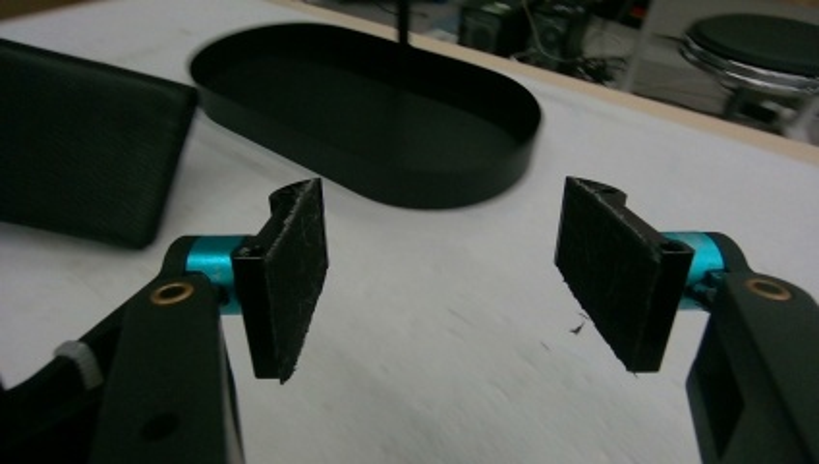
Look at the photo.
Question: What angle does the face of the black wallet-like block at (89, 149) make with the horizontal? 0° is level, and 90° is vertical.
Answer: 54 deg

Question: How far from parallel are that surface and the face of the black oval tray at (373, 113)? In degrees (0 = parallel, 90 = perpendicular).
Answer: 53 deg

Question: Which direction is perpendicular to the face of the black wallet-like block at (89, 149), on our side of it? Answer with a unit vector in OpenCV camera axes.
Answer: [0.12, 0.13, -0.98]

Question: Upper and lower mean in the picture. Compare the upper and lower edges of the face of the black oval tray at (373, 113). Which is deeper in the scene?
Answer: the upper edge

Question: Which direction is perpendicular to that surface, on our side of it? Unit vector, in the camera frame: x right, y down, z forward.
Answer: [0.02, -0.71, -0.71]

